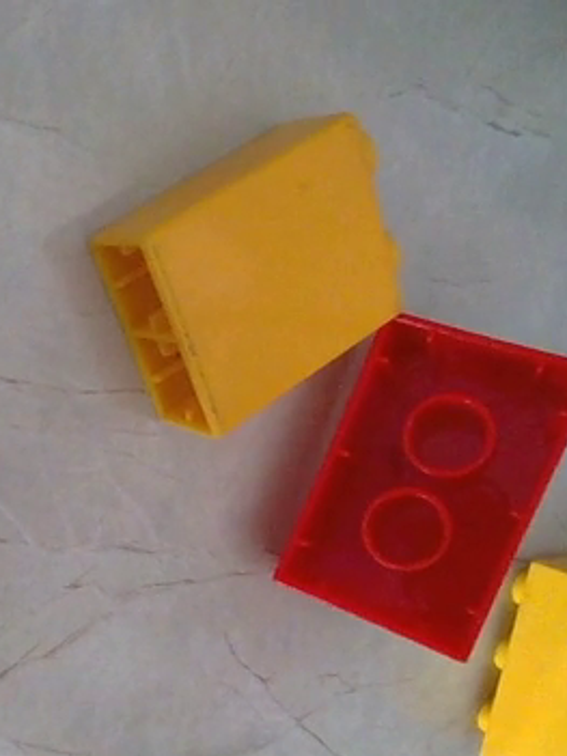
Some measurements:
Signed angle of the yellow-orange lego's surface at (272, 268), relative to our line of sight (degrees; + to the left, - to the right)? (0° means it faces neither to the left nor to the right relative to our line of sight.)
-40
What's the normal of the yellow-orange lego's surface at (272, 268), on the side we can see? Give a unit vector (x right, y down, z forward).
x=0.65, y=0.14, z=-0.75
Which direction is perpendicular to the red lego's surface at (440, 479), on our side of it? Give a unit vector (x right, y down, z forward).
x=-0.20, y=-0.18, z=-0.96
